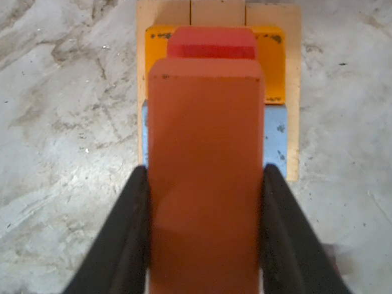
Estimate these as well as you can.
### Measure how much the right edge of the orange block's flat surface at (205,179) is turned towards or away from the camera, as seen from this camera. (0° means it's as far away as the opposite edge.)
towards by 2°

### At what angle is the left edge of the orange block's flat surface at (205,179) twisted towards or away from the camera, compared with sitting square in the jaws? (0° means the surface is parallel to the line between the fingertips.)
away by 2°

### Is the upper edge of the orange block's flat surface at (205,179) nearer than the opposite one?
yes

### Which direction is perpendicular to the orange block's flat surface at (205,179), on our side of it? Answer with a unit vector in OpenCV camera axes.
x=-0.06, y=0.42, z=-0.91

